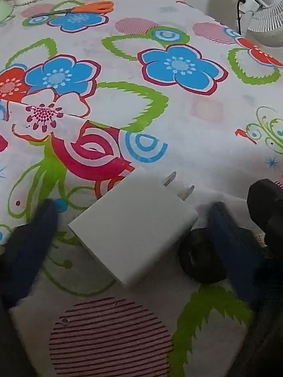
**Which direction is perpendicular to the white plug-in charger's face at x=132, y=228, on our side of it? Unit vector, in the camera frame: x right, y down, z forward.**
x=0.04, y=-0.45, z=-0.89

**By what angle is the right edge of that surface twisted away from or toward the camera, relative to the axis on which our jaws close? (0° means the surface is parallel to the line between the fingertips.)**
0°

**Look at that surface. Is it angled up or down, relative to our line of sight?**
up

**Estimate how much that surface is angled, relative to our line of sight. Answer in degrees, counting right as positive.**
1

